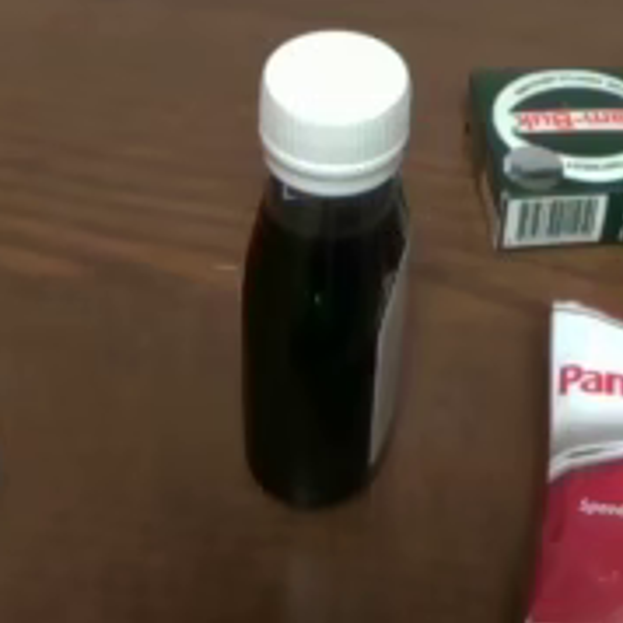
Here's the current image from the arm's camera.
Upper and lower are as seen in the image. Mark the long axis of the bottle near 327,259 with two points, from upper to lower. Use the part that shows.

340,32 and 313,505

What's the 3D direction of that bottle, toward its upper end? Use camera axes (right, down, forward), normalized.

(0.03, -0.76, -0.65)

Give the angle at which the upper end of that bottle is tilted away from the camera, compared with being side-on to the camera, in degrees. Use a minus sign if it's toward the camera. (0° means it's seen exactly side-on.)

-40

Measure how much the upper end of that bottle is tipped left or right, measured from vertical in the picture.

3 degrees right

